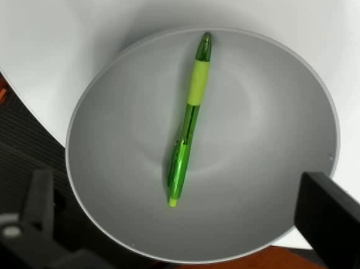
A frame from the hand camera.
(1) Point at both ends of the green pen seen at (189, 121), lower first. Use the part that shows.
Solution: (169, 206) and (209, 33)
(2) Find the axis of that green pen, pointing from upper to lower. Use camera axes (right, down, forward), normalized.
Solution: (-0.19, 0.88, 0.44)
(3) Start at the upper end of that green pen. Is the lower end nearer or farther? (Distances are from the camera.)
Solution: farther
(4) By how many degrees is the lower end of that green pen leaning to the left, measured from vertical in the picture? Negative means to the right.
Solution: 13
